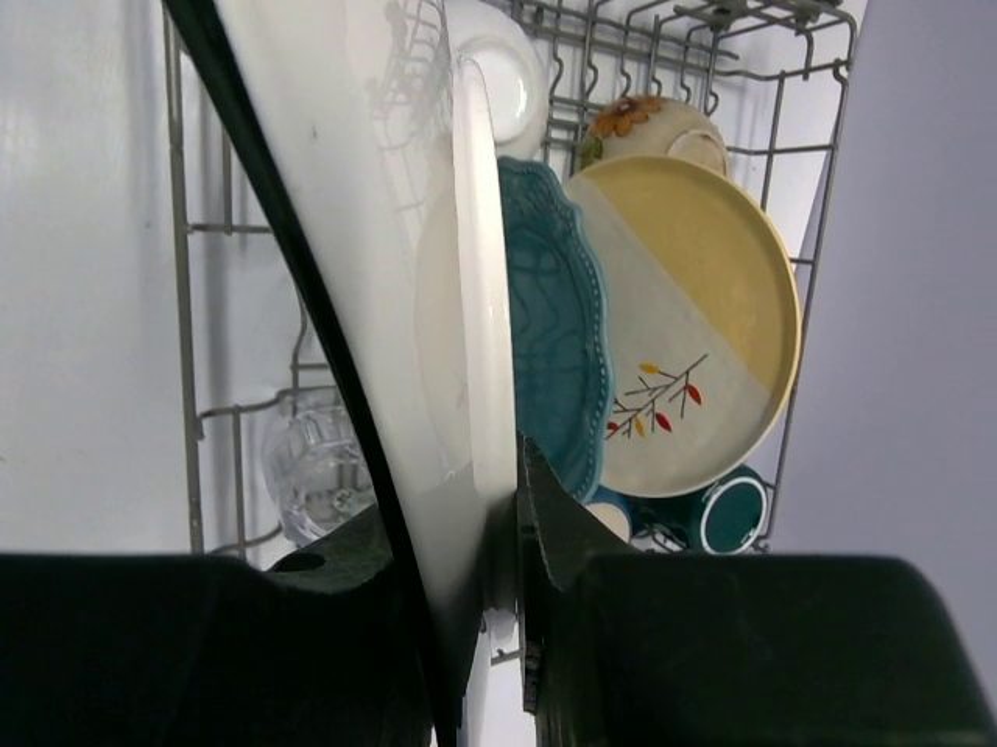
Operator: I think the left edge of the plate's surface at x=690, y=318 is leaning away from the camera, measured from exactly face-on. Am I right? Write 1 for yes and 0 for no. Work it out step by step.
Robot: Normal (right, down, forward): x=-0.69, y=0.11, z=-0.71
Result: 1
